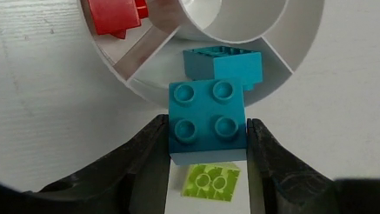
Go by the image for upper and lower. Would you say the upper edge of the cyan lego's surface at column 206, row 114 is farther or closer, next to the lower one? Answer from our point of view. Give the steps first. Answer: Normal (right, down, forward): x=-0.16, y=-0.35, z=-0.93
Result: Farther
